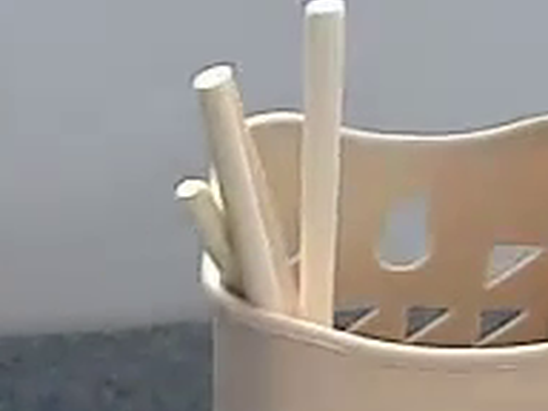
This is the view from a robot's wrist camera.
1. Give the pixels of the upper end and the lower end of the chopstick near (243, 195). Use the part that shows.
(211, 67) and (274, 318)
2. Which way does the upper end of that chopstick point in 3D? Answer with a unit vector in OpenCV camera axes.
x=-0.23, y=-0.86, z=-0.45
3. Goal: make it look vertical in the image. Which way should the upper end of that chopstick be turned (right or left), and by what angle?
turn it right by 14 degrees
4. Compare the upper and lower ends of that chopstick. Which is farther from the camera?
lower
